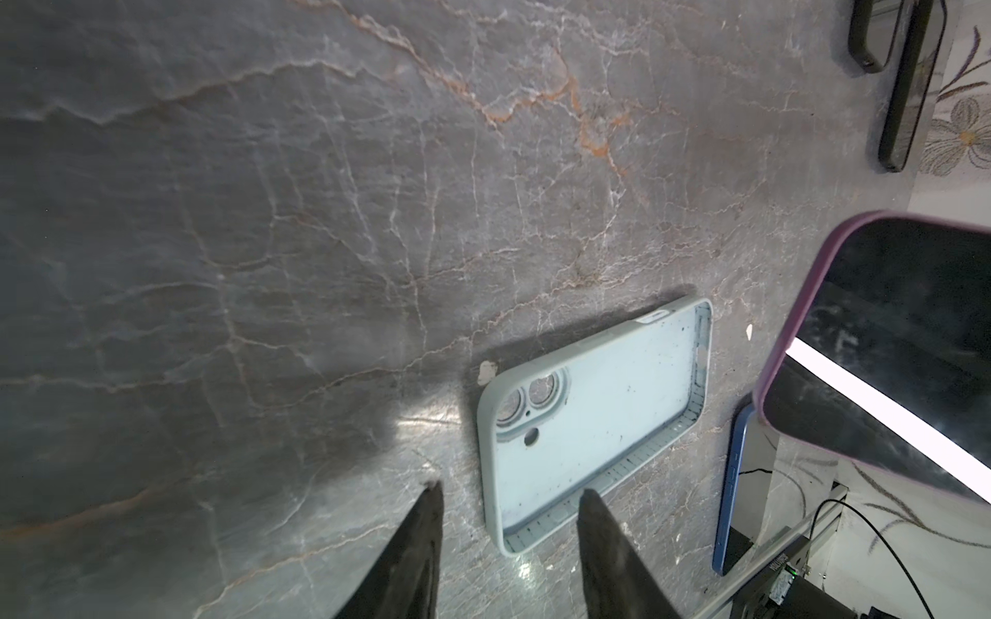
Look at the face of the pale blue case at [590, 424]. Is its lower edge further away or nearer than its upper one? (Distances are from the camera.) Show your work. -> Normal (right, down, forward): [0.52, 0.20, -0.83]
Result: further away
